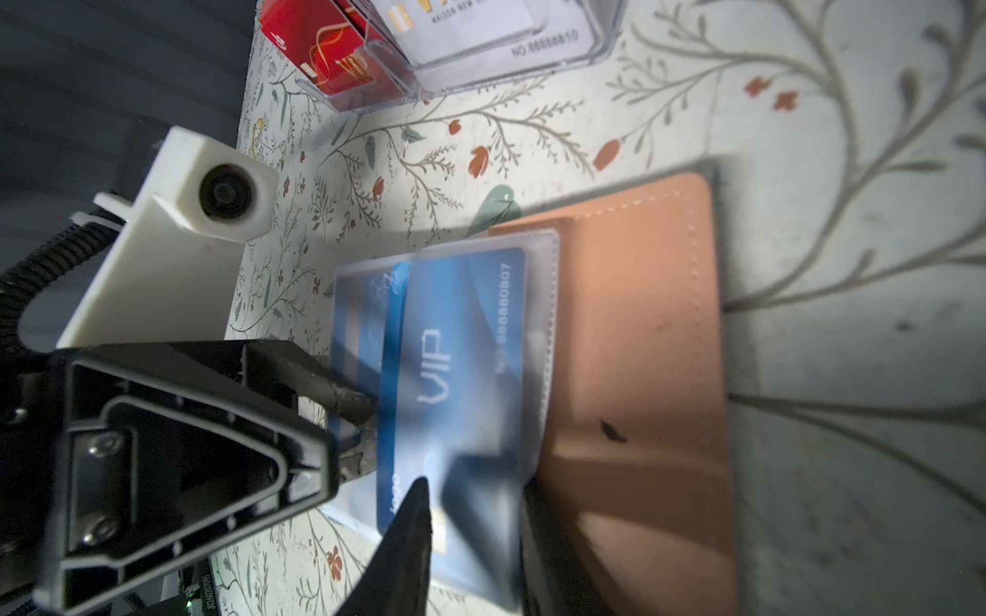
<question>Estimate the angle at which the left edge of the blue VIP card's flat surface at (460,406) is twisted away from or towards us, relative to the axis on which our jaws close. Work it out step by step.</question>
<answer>Normal (right, down, forward): x=-0.55, y=-0.07, z=-0.83
Line between the fingertips: x=1.00, y=0.00, z=0.06
Result: away from us by 37°</answer>
